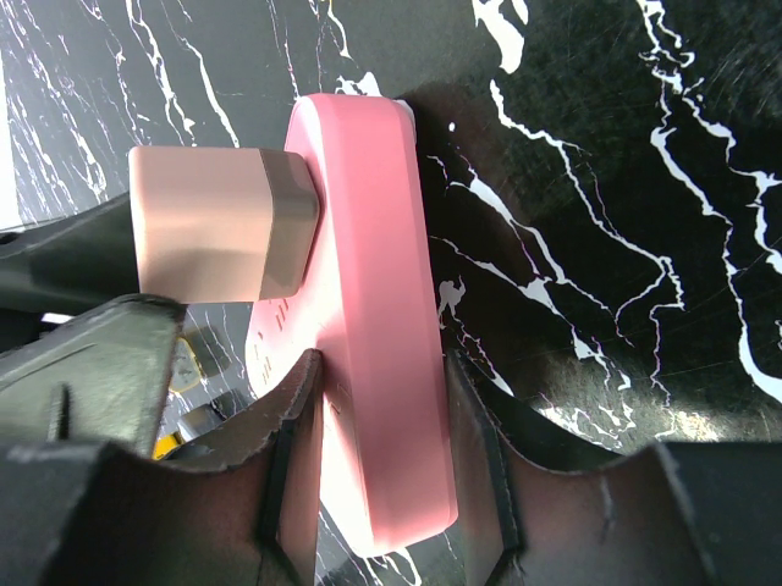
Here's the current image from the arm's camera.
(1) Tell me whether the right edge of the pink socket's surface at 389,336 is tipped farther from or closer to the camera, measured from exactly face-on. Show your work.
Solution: Normal (right, down, forward): [0.24, -0.02, -0.97]
Result: Farther.
